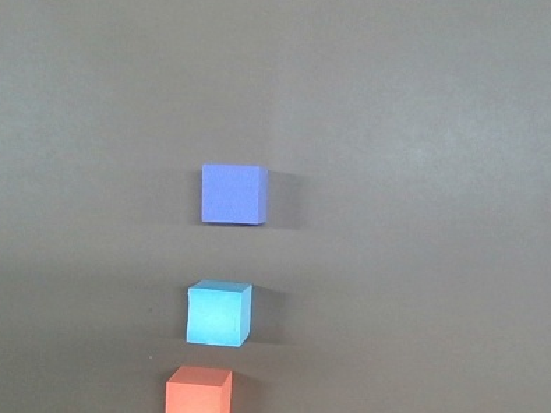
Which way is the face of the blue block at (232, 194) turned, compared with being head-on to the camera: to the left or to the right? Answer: To the left
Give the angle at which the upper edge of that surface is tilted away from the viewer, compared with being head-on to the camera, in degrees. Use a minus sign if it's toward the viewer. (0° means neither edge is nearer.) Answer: 1
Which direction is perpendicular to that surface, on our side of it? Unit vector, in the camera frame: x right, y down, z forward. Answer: x=-0.14, y=0.00, z=-0.99
